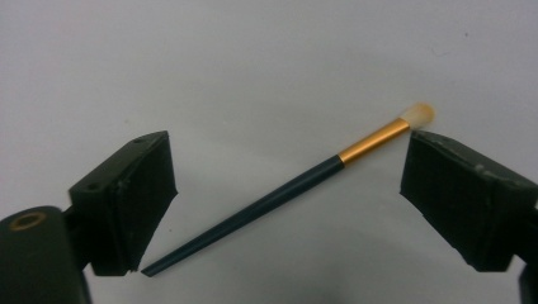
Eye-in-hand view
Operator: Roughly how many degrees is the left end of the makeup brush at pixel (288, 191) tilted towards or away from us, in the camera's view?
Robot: 4° away
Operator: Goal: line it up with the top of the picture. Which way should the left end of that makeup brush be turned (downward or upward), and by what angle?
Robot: turn it 30° up
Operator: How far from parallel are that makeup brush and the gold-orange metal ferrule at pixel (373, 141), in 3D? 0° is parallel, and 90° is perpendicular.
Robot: 1°
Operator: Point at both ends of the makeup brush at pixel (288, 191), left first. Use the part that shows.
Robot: (143, 275) and (431, 107)
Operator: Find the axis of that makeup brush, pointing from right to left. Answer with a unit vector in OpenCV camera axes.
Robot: (-0.86, 0.51, 0.04)
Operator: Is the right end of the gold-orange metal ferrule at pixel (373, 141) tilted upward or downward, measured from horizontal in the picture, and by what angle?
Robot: 30° up
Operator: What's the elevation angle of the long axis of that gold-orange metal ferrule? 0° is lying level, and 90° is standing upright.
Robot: 1°
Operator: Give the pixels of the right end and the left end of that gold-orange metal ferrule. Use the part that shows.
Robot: (407, 121) and (341, 159)
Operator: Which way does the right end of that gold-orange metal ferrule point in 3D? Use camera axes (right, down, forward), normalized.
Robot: (0.86, -0.50, -0.03)
